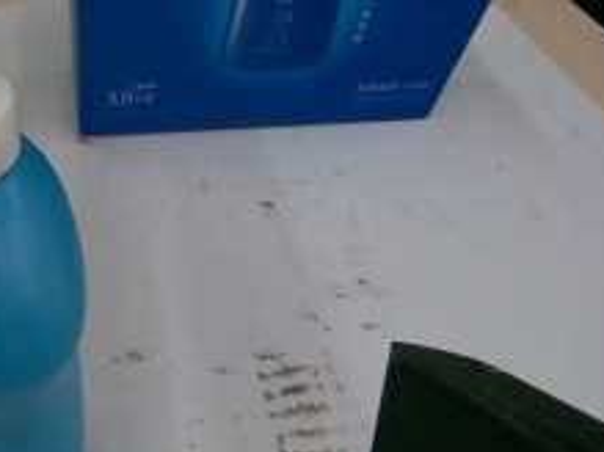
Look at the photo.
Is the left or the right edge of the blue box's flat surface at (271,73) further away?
the right edge

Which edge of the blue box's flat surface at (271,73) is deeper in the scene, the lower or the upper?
the lower edge

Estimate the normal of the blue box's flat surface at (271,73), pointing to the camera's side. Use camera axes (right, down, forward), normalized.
(0.28, 0.68, -0.68)

